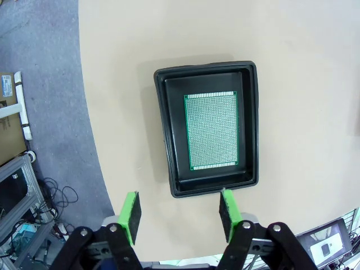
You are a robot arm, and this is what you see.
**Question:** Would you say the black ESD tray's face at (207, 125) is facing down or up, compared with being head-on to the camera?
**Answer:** down

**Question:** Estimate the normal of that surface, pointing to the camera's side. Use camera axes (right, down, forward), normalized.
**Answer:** x=0.04, y=0.29, z=-0.96

